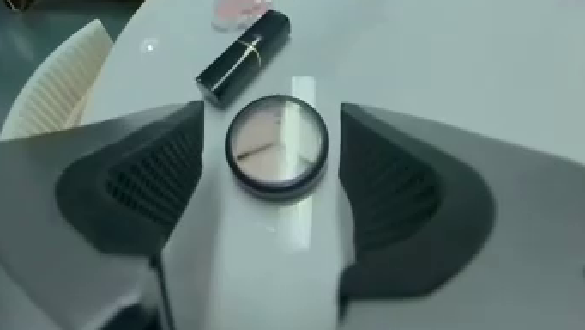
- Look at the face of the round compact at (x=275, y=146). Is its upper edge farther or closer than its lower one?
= Farther
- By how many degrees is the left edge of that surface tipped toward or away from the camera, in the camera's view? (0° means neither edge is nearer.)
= 5 deg away from the camera
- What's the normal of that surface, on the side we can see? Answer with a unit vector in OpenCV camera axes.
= x=-0.04, y=-0.28, z=-0.96
